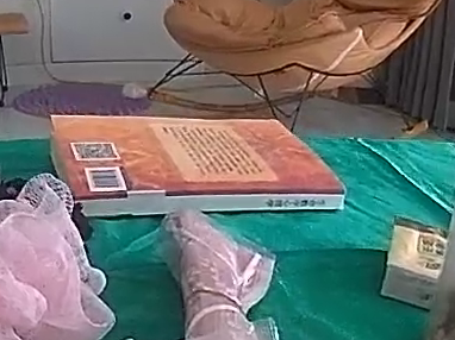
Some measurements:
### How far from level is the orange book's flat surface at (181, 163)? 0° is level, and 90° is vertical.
5 degrees

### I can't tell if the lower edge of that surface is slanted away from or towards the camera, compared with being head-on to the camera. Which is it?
Towards the camera

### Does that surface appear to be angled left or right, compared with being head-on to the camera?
Right

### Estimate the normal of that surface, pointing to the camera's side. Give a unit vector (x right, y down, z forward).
x=0.12, y=-0.91, z=-0.40

